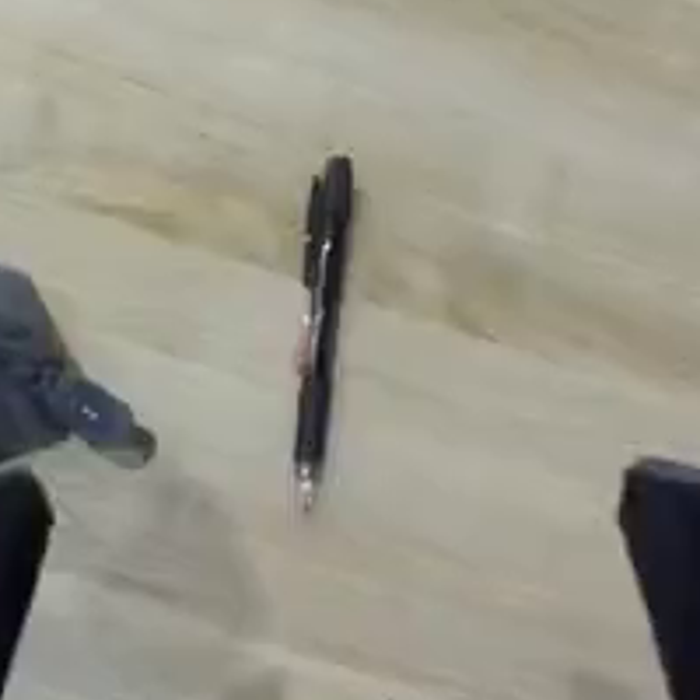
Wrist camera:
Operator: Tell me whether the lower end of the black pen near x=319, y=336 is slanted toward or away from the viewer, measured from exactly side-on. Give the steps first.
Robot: Ends: lower x=306, y=513; upper x=332, y=157
Axis, upper to lower (right, down, forward): (-0.06, 0.94, -0.32)
Result: Toward.
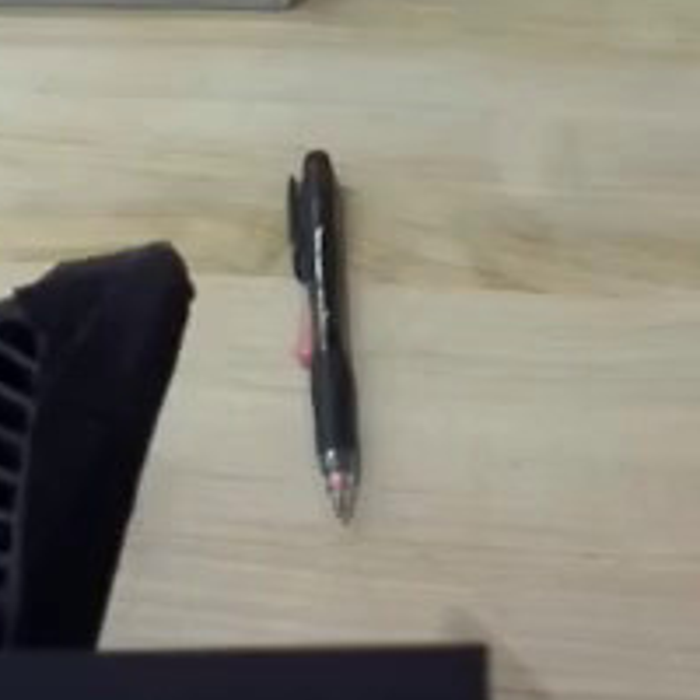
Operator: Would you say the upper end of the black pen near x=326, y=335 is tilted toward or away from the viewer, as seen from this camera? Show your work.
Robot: Ends: upper x=309, y=152; lower x=344, y=523
Axis, lower to upper (right, down, forward): (-0.09, -0.74, 0.66)
Result: Away.
